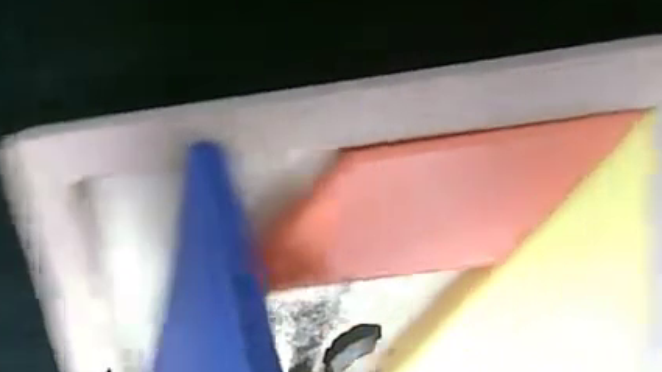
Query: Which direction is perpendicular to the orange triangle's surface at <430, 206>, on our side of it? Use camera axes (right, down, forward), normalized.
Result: (0.18, 0.32, -0.93)
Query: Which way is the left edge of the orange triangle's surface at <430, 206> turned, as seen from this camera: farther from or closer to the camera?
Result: Closer.
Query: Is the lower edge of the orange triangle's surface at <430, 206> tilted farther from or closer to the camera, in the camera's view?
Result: Farther.
